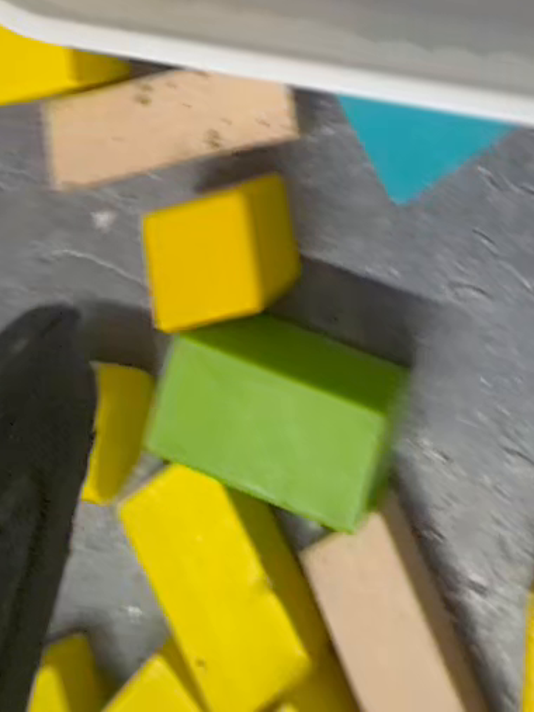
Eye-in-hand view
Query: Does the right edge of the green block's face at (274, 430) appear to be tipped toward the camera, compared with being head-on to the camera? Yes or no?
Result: yes
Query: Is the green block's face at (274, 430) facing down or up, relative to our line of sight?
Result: down
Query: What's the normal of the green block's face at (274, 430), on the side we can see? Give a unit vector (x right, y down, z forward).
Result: (-0.36, 0.25, -0.90)
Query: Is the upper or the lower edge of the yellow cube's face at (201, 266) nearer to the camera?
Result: upper
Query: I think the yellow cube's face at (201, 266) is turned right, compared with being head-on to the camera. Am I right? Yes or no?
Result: no
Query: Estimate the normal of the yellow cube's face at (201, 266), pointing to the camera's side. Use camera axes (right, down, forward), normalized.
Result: (-0.33, 0.28, -0.90)
